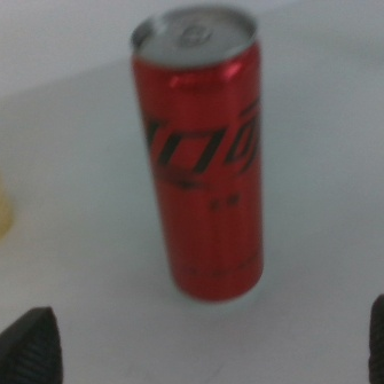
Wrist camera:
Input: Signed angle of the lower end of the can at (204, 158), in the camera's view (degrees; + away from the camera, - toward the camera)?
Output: 40
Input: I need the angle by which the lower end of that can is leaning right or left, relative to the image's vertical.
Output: Right by 8 degrees.
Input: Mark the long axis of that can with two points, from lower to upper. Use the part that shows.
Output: (224, 300) and (183, 7)
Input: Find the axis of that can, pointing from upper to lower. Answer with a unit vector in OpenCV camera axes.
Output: (0.13, 0.76, 0.64)
